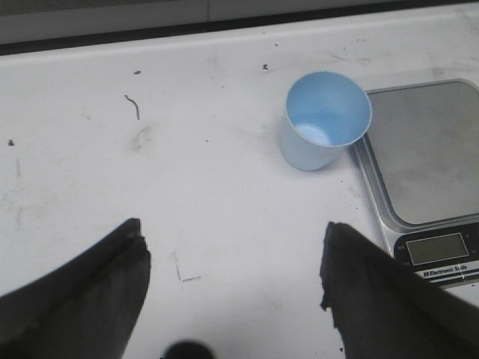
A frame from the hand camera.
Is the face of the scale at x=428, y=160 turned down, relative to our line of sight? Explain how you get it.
Normal (right, down, forward): (0.03, -0.32, -0.95)
Result: No.

